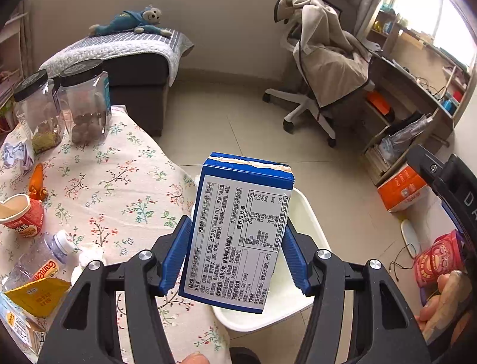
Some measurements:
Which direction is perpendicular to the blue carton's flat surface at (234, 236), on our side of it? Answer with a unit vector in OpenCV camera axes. x=-0.06, y=-0.08, z=-0.99
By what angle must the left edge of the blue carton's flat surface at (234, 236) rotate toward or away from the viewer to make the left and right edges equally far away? Turn it 5 deg toward the viewer
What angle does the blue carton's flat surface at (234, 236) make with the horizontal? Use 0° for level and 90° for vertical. 37 deg
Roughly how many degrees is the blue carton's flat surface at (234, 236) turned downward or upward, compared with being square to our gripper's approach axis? 23 deg upward
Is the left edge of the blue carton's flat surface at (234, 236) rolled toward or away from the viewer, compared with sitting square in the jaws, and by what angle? 5 deg away from the viewer
